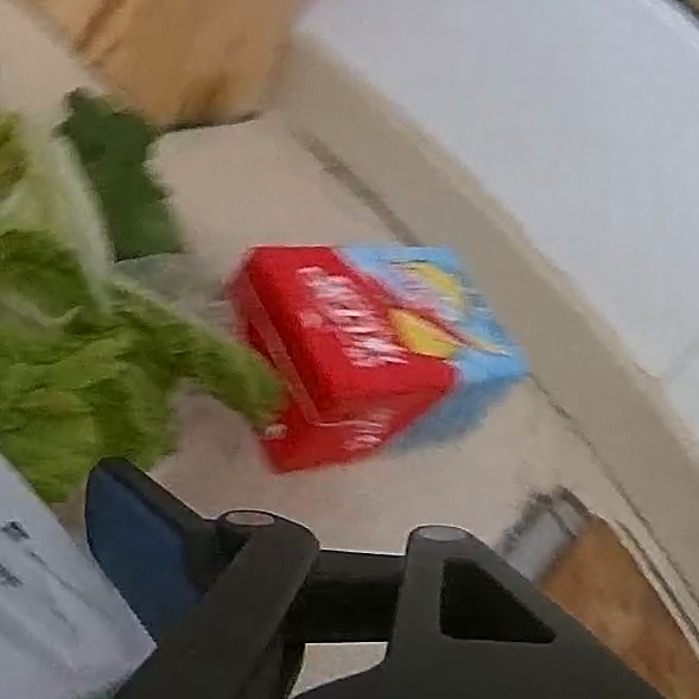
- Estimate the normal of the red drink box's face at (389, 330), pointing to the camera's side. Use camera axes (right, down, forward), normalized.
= [0.52, -0.62, -0.59]
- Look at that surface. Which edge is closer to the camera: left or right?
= the left edge
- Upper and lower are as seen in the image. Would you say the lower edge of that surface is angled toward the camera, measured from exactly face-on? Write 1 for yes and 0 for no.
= 1
